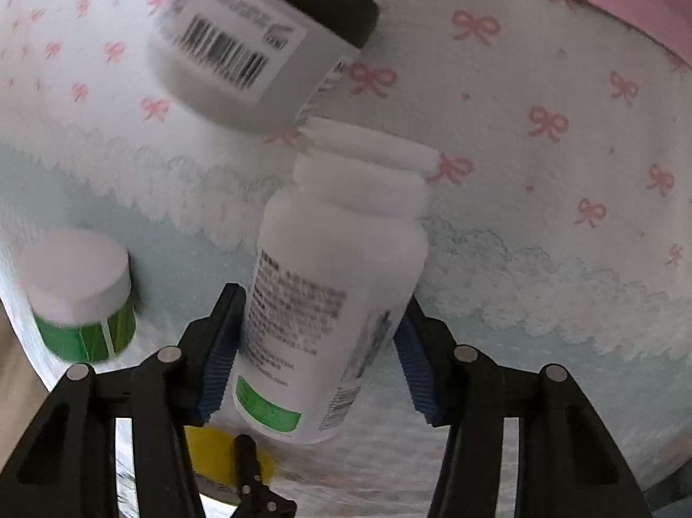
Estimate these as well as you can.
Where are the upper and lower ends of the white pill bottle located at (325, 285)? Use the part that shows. (378, 130) and (267, 435)
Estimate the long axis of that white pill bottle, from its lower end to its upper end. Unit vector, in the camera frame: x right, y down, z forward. [0.32, -0.90, -0.29]
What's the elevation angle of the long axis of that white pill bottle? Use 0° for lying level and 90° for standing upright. 14°
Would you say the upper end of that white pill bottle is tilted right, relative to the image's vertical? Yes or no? yes
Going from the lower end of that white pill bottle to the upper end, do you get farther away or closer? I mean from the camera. closer
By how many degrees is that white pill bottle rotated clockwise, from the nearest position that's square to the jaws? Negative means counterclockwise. 17
